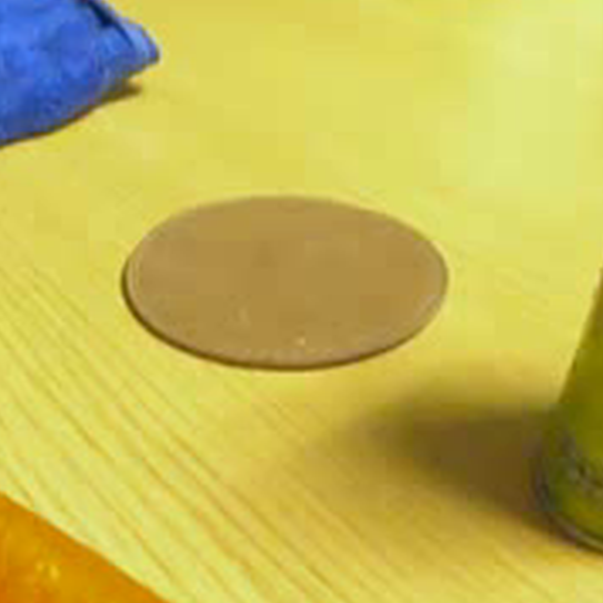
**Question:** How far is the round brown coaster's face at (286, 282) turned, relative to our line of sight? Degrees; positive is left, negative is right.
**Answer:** -6

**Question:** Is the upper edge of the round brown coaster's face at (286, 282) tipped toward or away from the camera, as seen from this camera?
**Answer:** away

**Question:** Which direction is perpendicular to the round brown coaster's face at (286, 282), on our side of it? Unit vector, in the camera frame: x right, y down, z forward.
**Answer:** x=0.07, y=-0.82, z=-0.57

